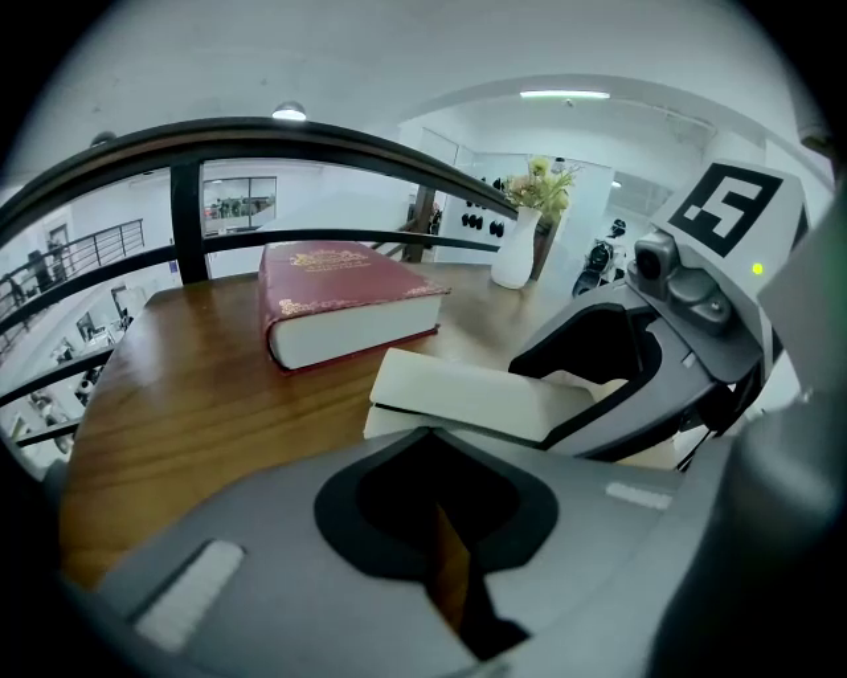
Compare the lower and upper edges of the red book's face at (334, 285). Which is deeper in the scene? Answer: upper
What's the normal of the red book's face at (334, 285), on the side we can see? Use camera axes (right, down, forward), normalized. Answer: (0.17, -0.81, -0.55)
